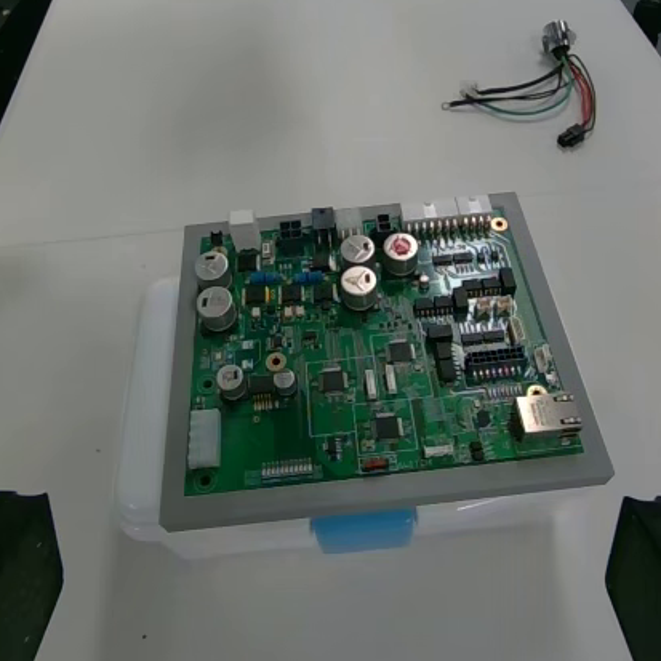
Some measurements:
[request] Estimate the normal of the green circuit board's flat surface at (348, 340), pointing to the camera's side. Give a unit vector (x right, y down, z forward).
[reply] x=-0.07, y=-0.47, z=-0.88
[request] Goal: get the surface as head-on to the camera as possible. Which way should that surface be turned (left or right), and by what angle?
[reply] turn it right by 3°
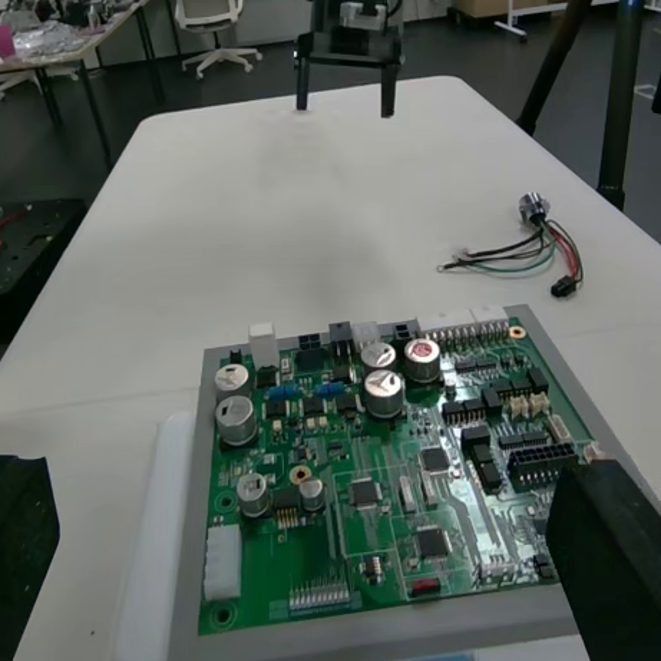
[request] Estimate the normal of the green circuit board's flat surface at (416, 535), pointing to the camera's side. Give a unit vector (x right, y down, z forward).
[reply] x=-0.09, y=-0.74, z=-0.66
